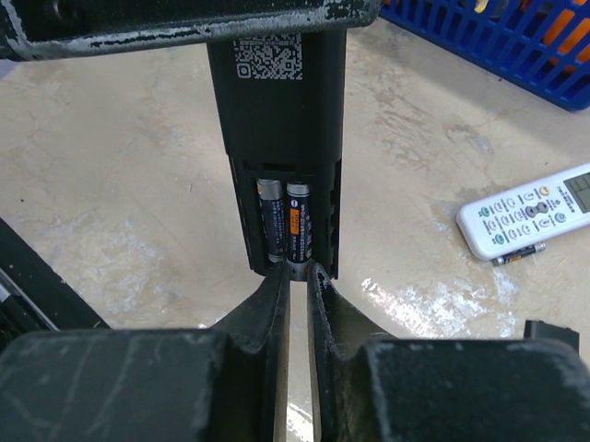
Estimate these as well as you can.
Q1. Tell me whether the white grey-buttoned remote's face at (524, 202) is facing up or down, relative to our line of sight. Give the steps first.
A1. Normal (right, down, forward): [-0.12, -0.31, -0.94]
Result: up

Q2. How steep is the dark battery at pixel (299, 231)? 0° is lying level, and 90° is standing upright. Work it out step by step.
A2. Ends: lower (299, 280); upper (299, 183)
Axis, upper to lower (right, down, forward): [0.01, 0.83, 0.56]
Up: [-0.12, -0.30, -0.95]
Result: 52°

